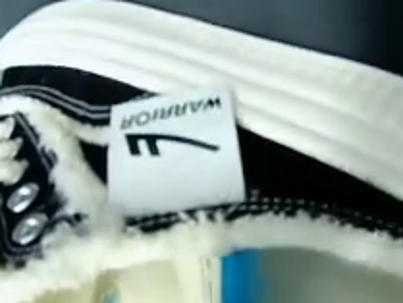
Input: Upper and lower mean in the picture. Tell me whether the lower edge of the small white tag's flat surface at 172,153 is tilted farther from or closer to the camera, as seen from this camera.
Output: closer
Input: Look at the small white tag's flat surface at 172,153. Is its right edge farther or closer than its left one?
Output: closer
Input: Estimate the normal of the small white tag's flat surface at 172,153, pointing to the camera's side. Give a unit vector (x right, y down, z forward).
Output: x=-0.26, y=-0.40, z=-0.88
